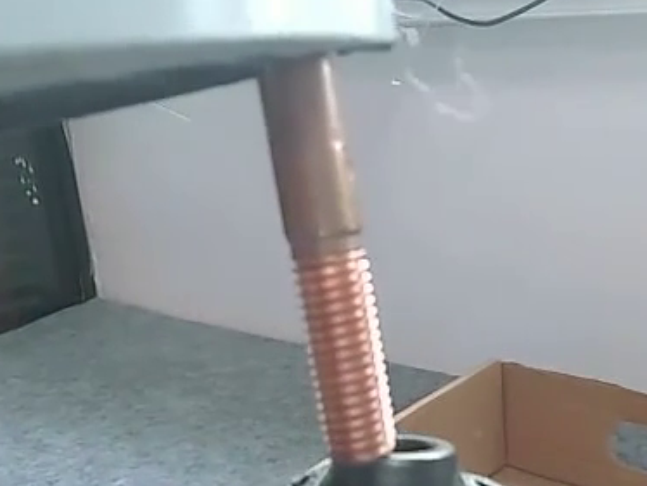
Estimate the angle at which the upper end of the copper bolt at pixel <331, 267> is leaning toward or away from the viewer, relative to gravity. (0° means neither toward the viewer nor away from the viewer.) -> away from the viewer by 10°
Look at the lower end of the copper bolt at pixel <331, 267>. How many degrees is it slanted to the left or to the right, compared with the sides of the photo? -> to the right by 12°
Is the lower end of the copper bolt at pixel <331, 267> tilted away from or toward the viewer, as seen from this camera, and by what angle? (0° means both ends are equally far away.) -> away from the viewer by 4°
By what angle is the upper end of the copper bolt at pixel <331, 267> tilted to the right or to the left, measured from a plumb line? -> to the left by 5°
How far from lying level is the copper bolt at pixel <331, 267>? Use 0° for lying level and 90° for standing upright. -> 79°
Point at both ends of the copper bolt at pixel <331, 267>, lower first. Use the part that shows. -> <370, 461> and <288, 61>
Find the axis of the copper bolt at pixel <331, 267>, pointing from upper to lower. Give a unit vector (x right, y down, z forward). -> [0.19, 0.98, 0.04]
